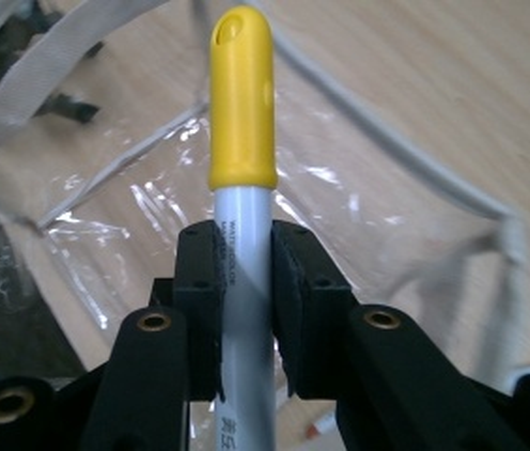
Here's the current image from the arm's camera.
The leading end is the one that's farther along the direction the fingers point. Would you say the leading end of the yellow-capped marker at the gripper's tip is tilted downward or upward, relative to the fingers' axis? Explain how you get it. Ends: upper column 244, row 6; lower column 242, row 189
Axis, lower to upper (right, down, forward): (0.00, -0.99, 0.13)
Fingers: (-0.14, -0.31, 0.94)
Result: up
